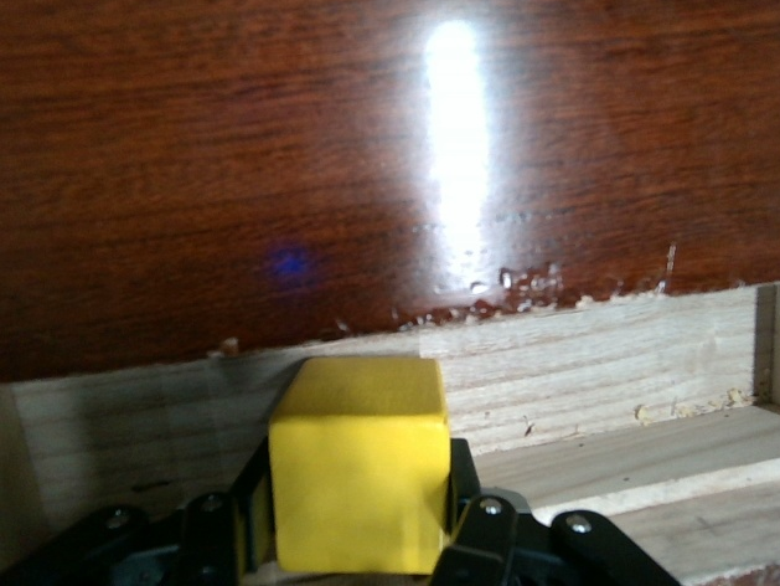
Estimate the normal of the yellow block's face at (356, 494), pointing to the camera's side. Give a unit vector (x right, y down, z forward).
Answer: x=-0.03, y=0.12, z=-0.99
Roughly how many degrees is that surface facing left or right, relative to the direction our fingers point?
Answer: 1° left
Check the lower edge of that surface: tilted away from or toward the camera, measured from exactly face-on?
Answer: away from the camera
